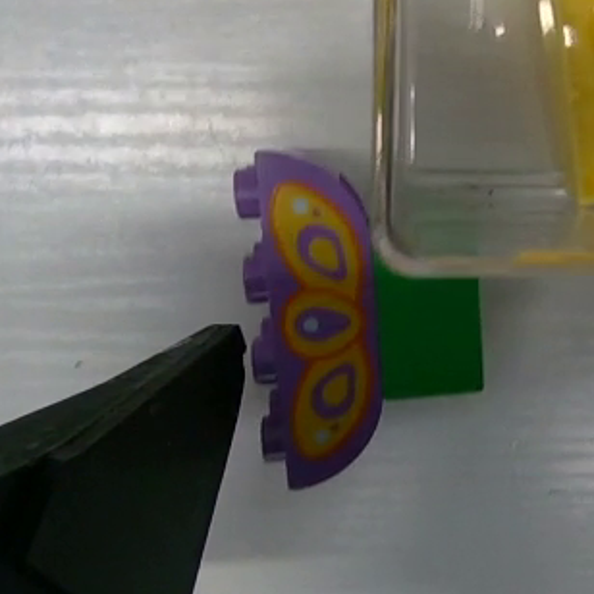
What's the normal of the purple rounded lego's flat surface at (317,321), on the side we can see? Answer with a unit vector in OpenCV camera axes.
(-0.07, 0.20, -0.98)

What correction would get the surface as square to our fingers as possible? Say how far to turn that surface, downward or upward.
turn it 41 degrees down

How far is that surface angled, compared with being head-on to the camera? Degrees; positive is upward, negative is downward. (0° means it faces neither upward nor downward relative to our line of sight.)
-13

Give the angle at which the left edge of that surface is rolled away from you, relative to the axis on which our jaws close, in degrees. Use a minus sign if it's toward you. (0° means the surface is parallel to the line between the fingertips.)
-7

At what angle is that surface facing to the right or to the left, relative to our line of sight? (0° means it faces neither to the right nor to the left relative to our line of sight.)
3 degrees left

